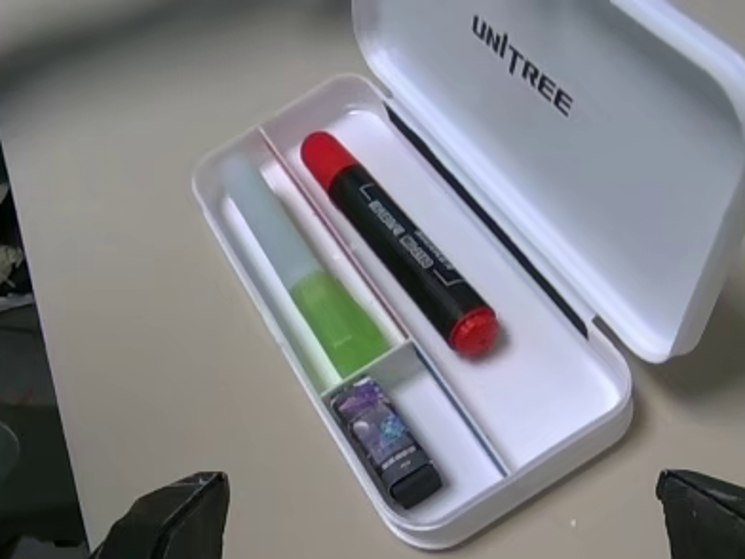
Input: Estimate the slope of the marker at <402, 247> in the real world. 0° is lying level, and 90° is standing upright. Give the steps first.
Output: Ends: upper <308, 137>; lower <490, 350>
Axis, lower to upper (right, down, forward): x=-0.48, y=-0.59, z=0.65
Up: x=-0.29, y=-0.60, z=-0.75
Result: 1°
